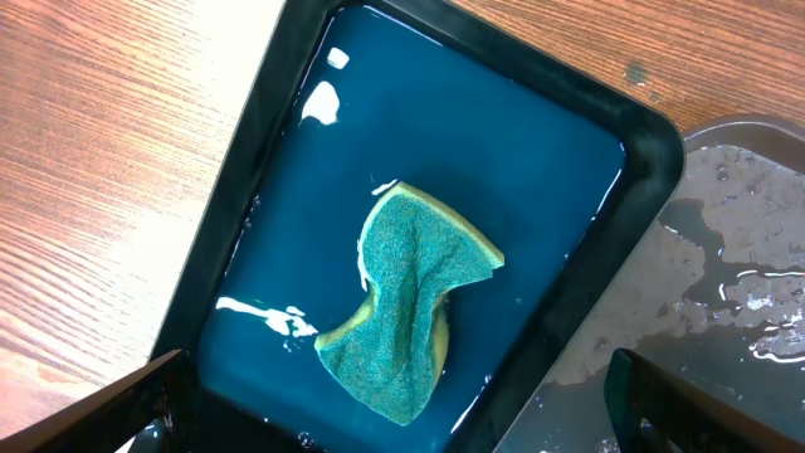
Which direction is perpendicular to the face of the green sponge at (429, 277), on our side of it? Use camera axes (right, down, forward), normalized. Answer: (-0.08, 0.24, -0.97)
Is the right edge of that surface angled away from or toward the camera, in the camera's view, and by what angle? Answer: 1° toward the camera.
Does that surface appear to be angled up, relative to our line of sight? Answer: Nope.
